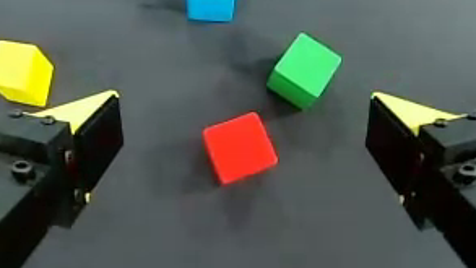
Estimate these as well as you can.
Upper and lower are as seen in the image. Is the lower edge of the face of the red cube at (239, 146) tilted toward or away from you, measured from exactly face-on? toward
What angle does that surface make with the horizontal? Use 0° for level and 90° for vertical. 0 degrees
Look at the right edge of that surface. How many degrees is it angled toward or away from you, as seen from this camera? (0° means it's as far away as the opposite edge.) away by 5 degrees
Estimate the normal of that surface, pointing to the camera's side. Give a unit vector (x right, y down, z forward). [0.08, -0.19, -0.98]
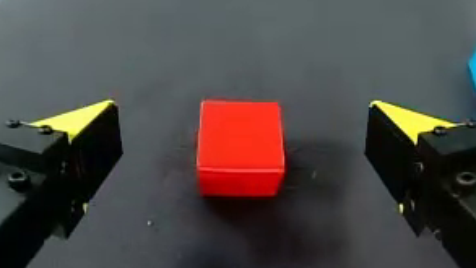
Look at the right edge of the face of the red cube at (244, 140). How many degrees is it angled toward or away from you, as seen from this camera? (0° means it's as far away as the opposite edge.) away by 3 degrees
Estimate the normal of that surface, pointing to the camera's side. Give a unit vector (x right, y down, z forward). [0.03, -0.47, -0.88]
